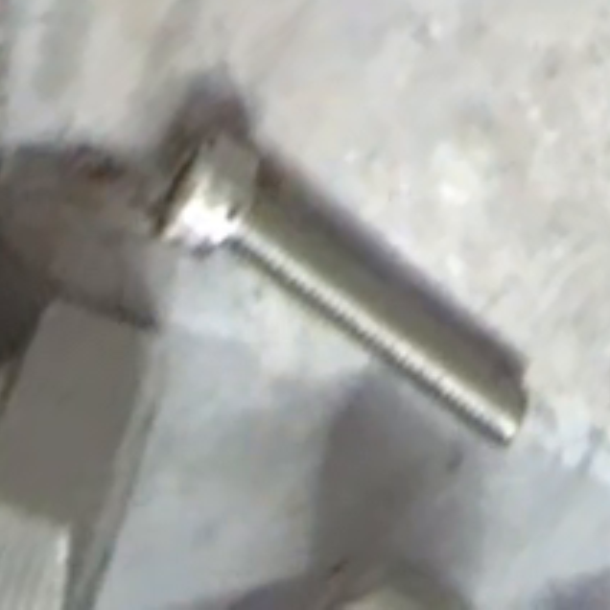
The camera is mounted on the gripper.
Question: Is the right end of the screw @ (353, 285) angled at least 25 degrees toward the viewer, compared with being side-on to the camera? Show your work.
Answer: Ends: right (529, 413); left (182, 160)
Axis, left to right (right, down, forward): x=0.83, y=0.51, z=0.25
Result: no

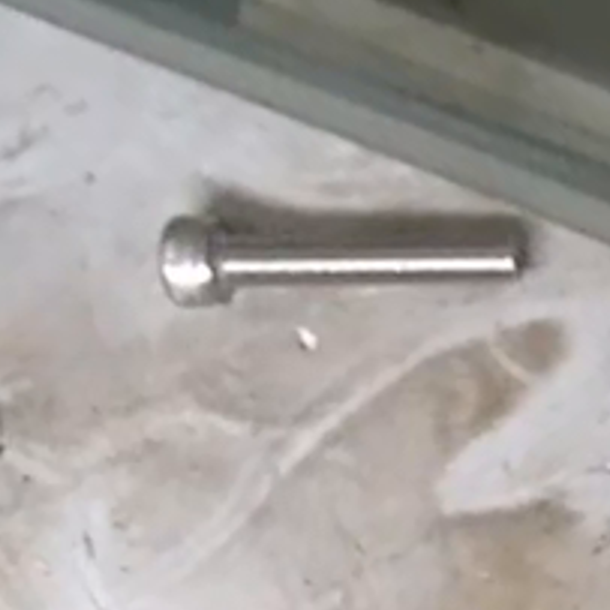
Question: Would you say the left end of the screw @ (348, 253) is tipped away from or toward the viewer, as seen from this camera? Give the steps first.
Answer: Ends: left (159, 259); right (531, 249)
Axis, right to left (right, down, forward): x=-0.95, y=0.05, z=0.30
Result: away

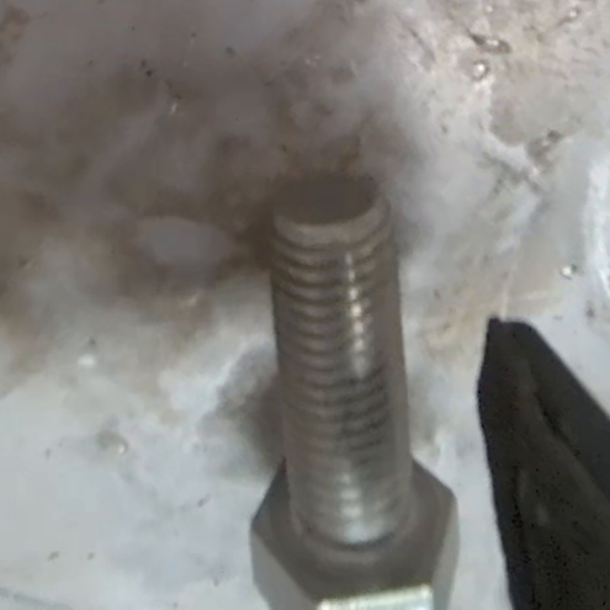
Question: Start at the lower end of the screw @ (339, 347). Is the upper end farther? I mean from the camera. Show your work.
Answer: Ends: upper (325, 176); lower (354, 546)
Axis, lower to upper (right, down, forward): x=-0.07, y=-0.84, z=-0.54
Result: no

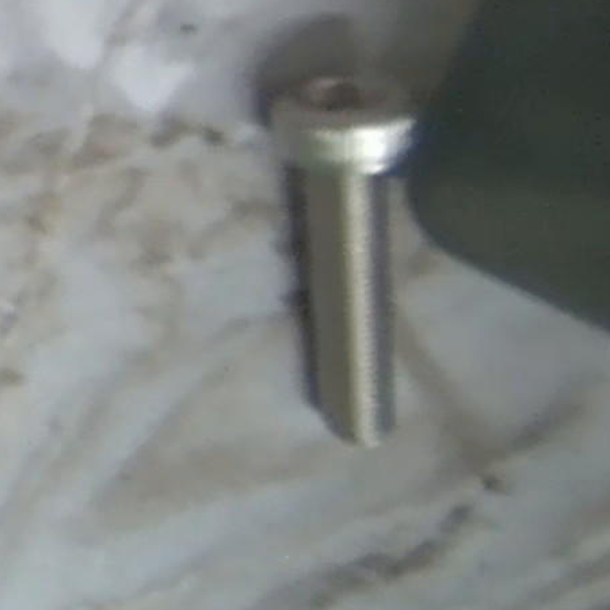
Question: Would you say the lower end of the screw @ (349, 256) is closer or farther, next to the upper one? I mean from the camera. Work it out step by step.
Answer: Ends: lower (355, 443); upper (342, 76)
Axis, upper to lower (right, down, forward): x=-0.02, y=0.77, z=0.64
Result: farther

